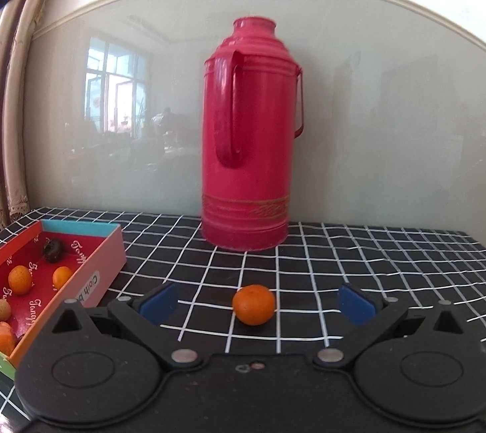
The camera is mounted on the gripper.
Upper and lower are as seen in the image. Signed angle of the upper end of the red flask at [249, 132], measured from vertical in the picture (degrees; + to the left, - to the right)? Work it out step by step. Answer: Ends: upper [254, 16]; lower [246, 251]
Result: -2
